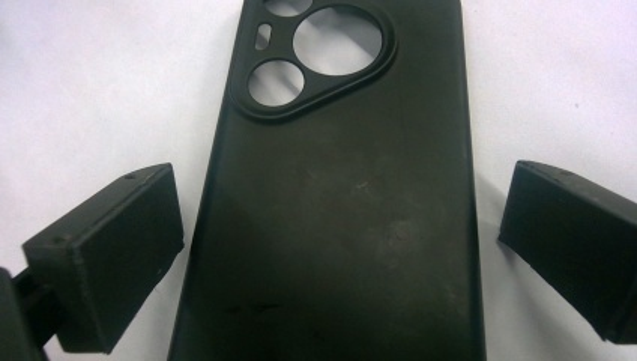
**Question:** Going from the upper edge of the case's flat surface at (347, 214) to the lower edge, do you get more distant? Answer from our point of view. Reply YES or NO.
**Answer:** NO

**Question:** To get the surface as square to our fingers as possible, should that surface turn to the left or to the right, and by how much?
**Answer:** Turn it to the right by 4°.

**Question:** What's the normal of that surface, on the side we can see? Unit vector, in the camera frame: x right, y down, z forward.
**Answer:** [-0.04, -0.35, -0.94]

